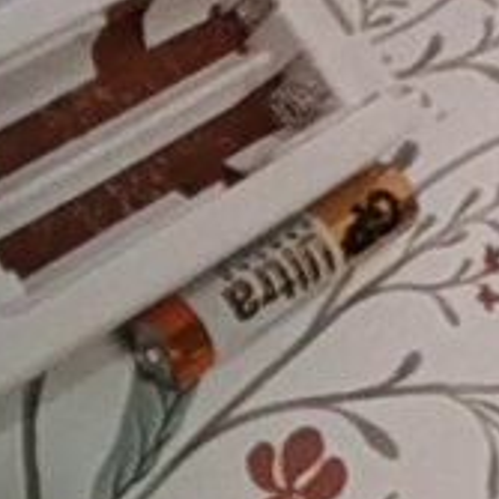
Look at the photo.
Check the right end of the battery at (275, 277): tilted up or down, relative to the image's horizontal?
up
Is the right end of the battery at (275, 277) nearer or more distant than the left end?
more distant
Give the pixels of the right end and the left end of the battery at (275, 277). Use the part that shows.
(411, 185) and (137, 367)
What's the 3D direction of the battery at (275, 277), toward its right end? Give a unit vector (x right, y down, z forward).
x=0.74, y=-0.47, z=0.48
